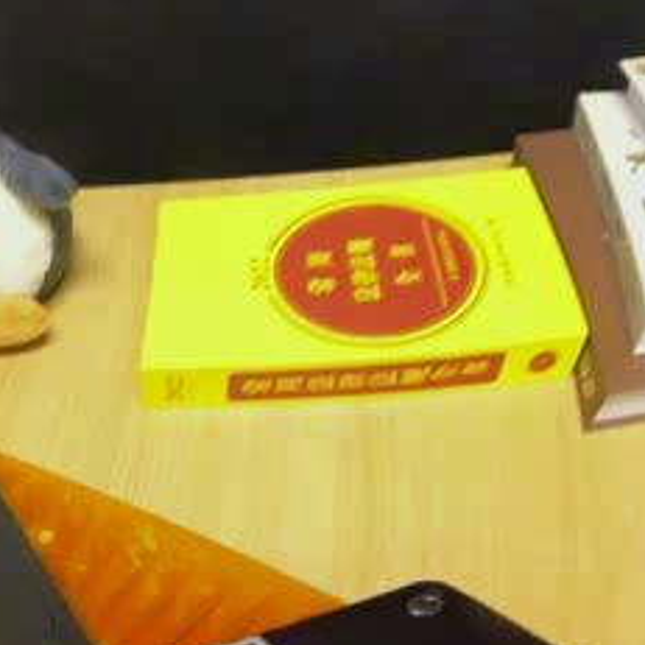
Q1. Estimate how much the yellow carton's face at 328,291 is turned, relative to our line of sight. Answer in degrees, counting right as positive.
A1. 2

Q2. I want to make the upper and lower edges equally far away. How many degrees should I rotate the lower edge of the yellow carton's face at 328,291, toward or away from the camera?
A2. turn it away from the camera by 46 deg

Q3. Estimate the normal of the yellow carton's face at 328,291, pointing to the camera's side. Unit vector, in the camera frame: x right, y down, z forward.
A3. x=0.03, y=-0.69, z=-0.72

